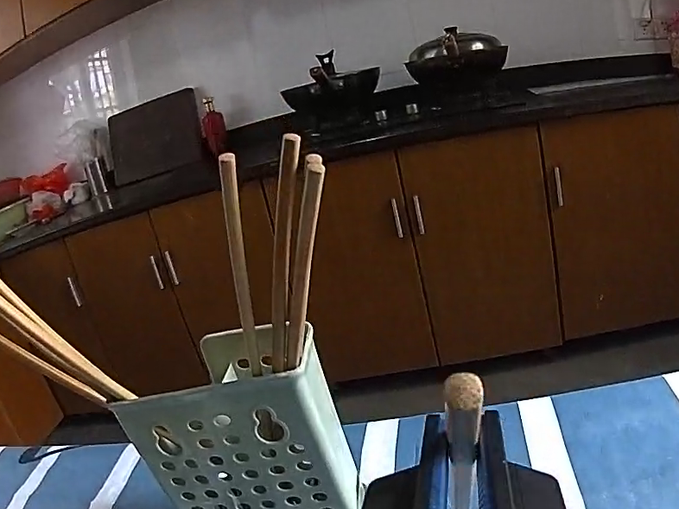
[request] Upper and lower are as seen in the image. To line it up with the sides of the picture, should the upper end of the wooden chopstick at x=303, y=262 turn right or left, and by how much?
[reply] turn it 6° left
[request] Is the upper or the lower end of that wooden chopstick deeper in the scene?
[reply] lower
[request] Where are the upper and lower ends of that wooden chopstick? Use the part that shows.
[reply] x=317, y=155 and x=293, y=370
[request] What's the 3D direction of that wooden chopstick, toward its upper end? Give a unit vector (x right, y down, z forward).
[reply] (0.13, -0.80, -0.59)
